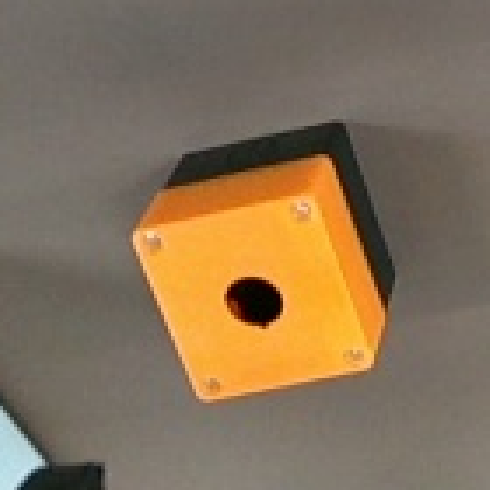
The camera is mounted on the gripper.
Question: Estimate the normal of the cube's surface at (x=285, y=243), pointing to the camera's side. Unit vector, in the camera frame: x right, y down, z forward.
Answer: (-0.24, 0.50, -0.83)

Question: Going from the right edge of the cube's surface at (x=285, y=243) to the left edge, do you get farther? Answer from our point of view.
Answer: Yes.

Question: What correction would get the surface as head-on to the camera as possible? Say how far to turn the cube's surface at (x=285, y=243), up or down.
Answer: Turn it up by 31°.

